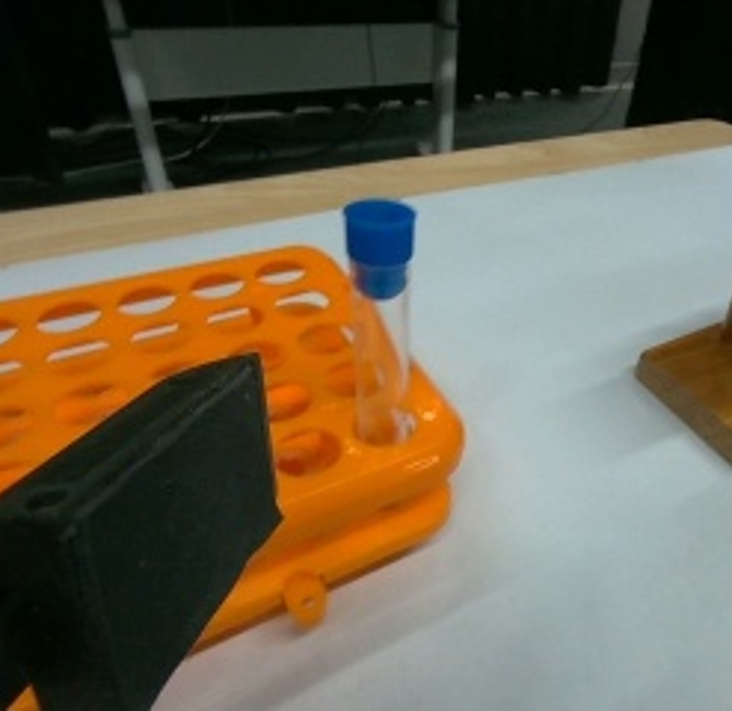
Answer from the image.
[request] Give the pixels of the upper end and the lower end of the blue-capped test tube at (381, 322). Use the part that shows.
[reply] (379, 199) and (382, 443)
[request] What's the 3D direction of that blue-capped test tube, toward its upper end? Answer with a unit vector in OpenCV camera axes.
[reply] [-0.02, -0.78, -0.62]
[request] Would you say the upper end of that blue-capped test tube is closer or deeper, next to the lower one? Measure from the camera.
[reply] closer
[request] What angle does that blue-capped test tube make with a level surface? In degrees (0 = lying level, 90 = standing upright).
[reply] 89 degrees
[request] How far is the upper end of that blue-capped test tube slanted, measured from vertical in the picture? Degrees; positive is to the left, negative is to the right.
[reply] 1
